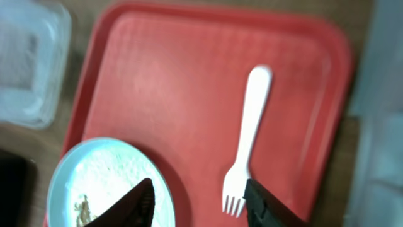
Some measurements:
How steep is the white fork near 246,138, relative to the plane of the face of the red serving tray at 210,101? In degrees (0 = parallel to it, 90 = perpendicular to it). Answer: 0°.
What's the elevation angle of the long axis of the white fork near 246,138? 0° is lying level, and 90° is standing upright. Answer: 0°.
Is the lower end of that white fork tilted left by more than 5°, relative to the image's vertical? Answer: Yes.
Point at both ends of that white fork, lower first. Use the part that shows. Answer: 227,214 and 263,65
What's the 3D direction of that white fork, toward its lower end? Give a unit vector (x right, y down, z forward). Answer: x=-0.23, y=0.97, z=0.01
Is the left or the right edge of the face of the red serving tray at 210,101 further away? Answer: The left edge.
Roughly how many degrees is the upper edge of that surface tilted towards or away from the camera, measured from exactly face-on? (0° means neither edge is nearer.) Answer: Away from the camera by 7°.
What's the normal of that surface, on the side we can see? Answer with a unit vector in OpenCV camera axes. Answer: x=-0.30, y=-0.06, z=-0.95
